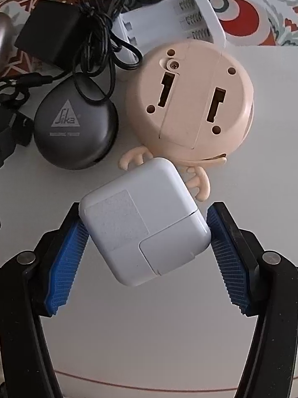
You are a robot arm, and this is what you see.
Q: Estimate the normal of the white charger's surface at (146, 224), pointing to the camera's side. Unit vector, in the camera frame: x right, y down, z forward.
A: x=-0.01, y=0.05, z=-1.00
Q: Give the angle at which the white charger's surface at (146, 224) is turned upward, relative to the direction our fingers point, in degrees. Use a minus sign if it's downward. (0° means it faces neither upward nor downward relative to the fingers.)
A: 25
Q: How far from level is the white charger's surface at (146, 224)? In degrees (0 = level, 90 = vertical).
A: 10°
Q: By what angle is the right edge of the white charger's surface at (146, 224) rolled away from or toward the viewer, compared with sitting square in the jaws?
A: 1° toward the viewer
